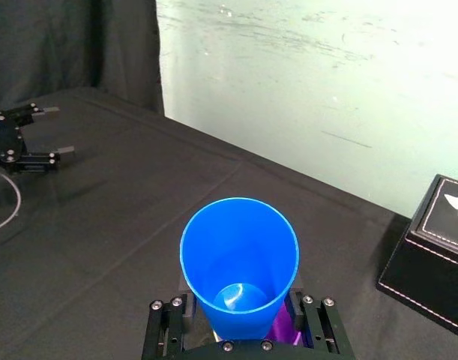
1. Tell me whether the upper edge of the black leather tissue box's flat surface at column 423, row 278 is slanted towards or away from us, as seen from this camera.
towards
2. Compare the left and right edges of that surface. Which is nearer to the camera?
right
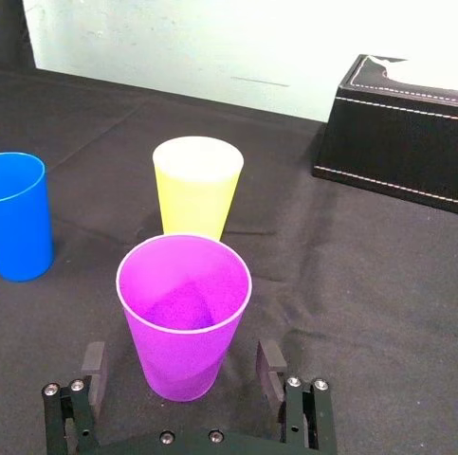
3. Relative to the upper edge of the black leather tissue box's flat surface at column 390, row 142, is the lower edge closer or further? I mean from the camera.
further
